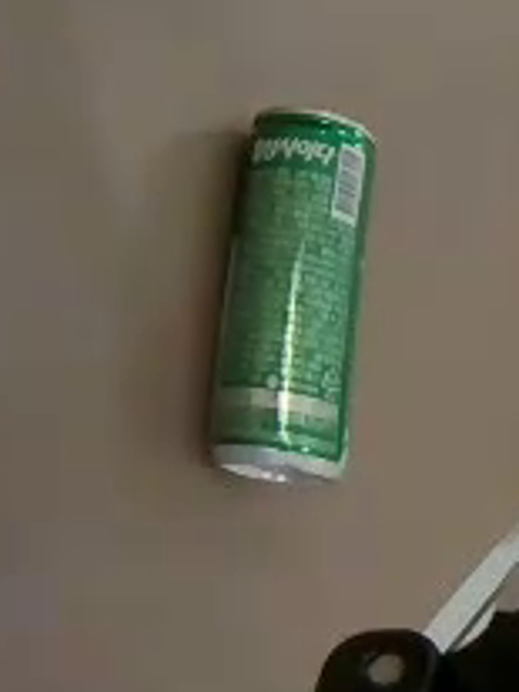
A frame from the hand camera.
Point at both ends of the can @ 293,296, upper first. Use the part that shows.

315,111 and 281,482

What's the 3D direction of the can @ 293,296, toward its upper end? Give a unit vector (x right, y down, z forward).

(0.11, -0.98, 0.19)

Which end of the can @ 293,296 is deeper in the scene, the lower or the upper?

The upper end.

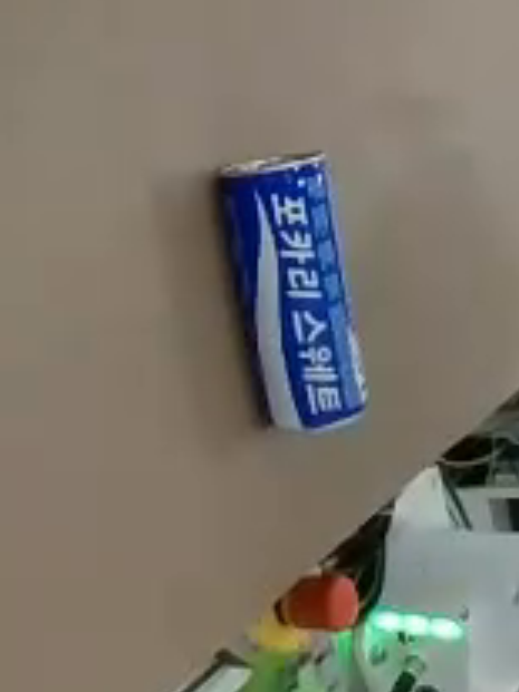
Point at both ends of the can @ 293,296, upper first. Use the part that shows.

273,161 and 316,432

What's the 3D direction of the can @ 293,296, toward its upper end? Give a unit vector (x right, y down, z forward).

(-0.17, -0.96, -0.24)

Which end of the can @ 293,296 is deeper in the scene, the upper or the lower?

The lower end.

